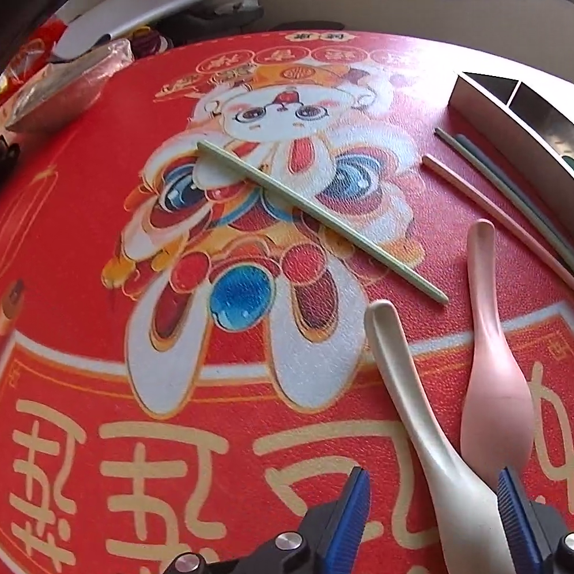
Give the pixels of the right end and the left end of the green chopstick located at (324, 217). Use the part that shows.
(447, 302) and (198, 142)

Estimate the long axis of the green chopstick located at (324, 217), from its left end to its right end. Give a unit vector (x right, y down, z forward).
x=0.70, y=0.54, z=-0.46

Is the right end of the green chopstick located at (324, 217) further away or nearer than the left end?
nearer

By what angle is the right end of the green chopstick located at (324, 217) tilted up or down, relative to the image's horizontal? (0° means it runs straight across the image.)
33 deg down

